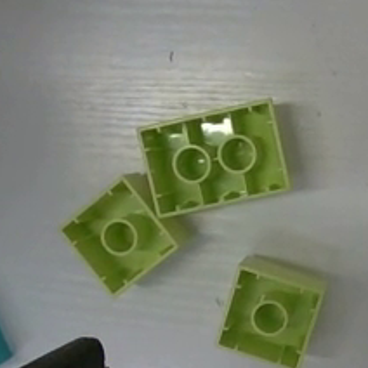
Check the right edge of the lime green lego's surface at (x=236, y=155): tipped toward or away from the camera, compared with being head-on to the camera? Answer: toward
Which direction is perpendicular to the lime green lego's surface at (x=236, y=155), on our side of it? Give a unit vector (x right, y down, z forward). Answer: x=-0.23, y=0.13, z=-0.96
